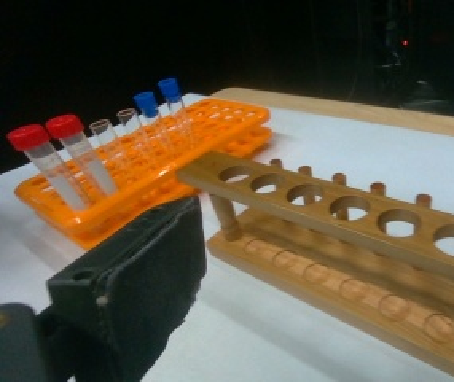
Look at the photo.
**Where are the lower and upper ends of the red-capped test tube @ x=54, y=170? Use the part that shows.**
x=83, y=209 and x=21, y=127

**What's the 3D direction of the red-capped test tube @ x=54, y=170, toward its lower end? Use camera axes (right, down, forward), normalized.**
[0.25, 0.75, 0.61]

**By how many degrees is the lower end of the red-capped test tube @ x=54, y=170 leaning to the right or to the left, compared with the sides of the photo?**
Right by 37°.

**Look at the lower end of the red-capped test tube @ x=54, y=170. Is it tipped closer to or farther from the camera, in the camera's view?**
Farther.

